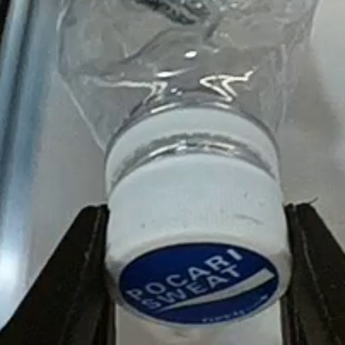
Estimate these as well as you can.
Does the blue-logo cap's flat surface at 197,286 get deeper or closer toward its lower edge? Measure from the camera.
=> deeper
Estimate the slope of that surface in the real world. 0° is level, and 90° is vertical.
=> 58°
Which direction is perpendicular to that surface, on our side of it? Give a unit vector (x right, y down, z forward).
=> (-0.03, 0.67, -0.74)
